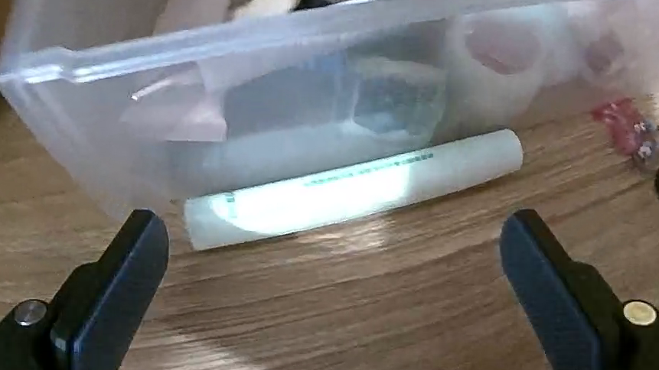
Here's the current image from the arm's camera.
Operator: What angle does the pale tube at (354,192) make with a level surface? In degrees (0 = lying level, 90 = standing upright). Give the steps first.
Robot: Ends: right (520,145); left (186,230)
Axis, left to right (right, down, forward): (0.96, -0.23, 0.18)
Up: (0.05, -0.42, -0.91)
Result: 1 deg.
